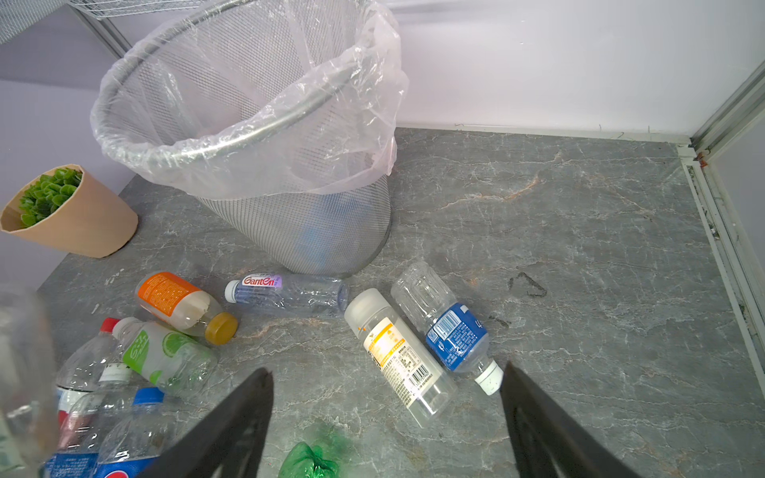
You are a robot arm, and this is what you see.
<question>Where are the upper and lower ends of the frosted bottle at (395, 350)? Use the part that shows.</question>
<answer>(357, 296) and (440, 413)</answer>
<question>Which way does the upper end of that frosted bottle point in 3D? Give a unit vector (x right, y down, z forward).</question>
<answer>[-0.60, -0.64, 0.48]</answer>
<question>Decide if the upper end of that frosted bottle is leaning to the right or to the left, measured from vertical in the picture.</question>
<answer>to the left</answer>
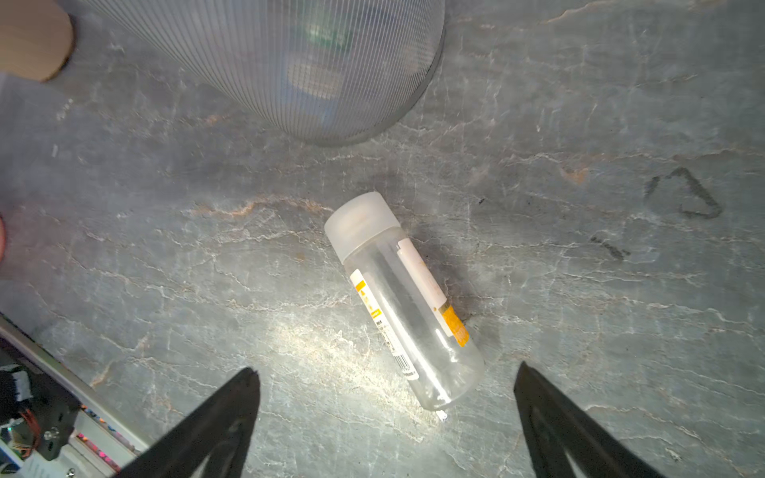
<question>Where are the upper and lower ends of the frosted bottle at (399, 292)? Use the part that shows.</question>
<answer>(348, 201) and (459, 398)</answer>
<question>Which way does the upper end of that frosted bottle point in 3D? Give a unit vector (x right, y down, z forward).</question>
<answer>[-0.51, -0.84, 0.17]</answer>
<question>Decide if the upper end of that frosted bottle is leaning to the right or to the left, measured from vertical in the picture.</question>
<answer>to the left</answer>
